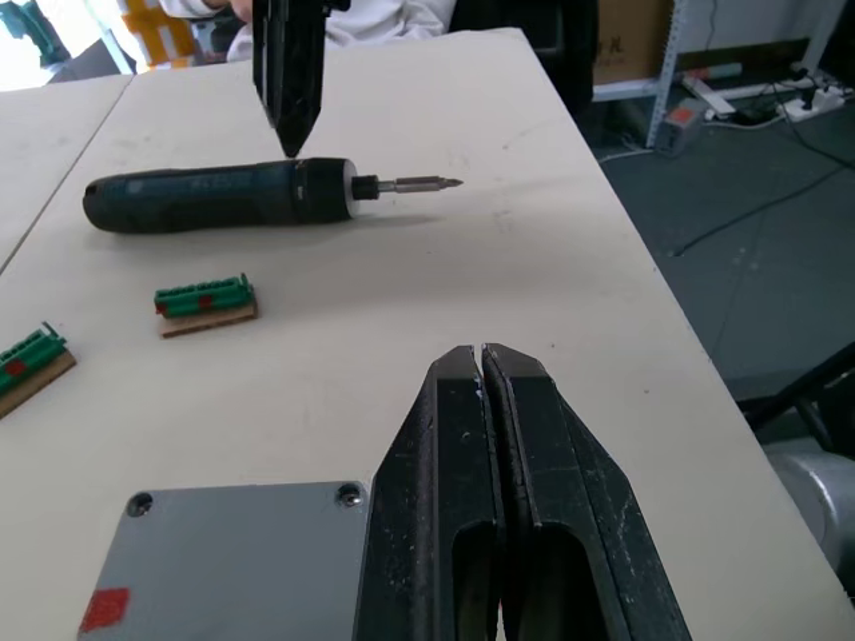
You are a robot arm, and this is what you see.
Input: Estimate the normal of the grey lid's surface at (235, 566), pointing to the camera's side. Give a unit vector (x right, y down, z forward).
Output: x=-0.10, y=-0.67, z=-0.74
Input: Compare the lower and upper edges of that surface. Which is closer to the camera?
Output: The lower edge.
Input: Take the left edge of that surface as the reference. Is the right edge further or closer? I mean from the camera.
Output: Closer.
